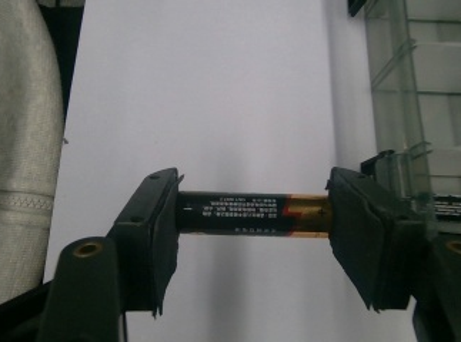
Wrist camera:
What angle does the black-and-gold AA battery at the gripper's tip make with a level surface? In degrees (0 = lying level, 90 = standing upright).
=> 1°
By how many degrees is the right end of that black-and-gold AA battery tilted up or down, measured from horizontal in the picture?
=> down by 2°
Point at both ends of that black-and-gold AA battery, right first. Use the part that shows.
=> (330, 217) and (176, 212)
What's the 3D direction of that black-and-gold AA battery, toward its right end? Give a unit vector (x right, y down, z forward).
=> x=1.00, y=0.03, z=0.01
